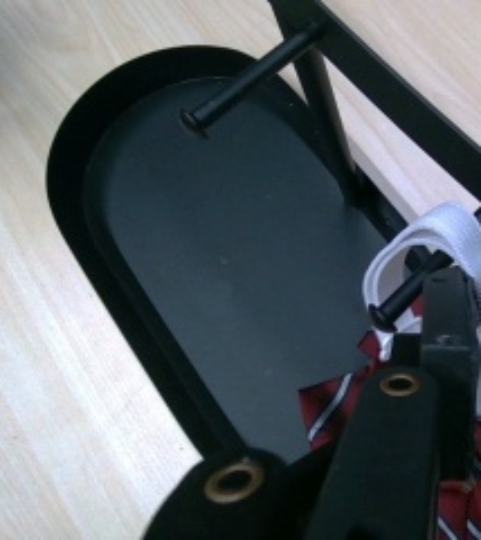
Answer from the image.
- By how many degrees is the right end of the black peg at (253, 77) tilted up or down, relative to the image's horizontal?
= up by 37 degrees
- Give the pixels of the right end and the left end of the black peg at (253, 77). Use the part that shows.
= (319, 27) and (186, 128)
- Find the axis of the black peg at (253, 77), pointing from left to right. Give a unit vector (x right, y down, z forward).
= (0.74, -0.66, -0.09)
